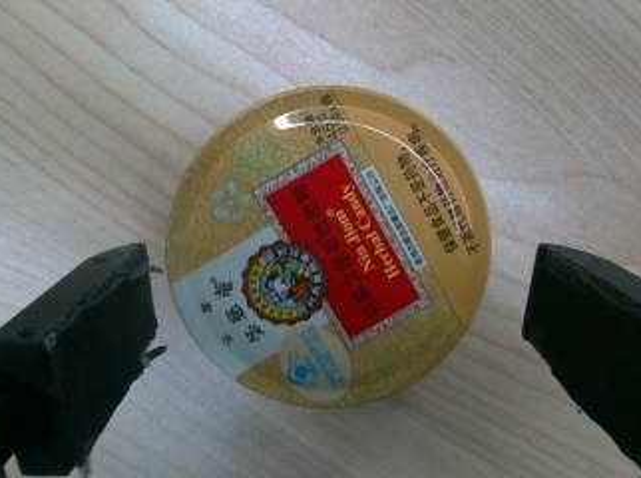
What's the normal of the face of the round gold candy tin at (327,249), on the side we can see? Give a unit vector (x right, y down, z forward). (0.09, 0.15, -0.98)
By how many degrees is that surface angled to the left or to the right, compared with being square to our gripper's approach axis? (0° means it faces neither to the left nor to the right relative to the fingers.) 3 degrees to the right
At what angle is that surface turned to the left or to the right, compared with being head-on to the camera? 6 degrees to the right
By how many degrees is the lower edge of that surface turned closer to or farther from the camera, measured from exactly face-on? 10 degrees farther from the camera
